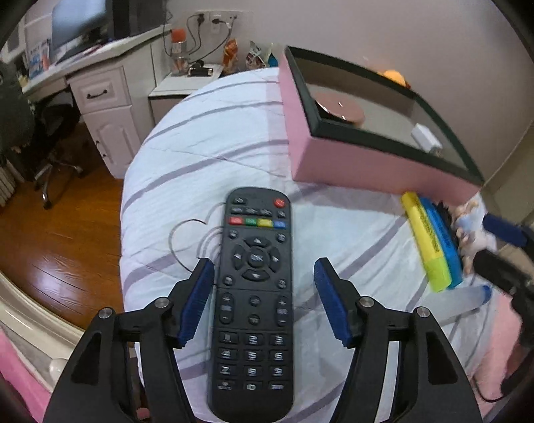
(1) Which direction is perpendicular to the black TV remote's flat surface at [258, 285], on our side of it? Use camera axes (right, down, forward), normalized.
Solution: (0.12, -0.52, -0.85)
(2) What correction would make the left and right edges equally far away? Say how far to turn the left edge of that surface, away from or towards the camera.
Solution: turn it away from the camera by 5 degrees
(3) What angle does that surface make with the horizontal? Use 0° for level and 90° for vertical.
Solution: 2 degrees
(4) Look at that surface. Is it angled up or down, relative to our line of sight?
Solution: up
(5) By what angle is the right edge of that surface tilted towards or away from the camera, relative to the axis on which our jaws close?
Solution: away from the camera by 5 degrees
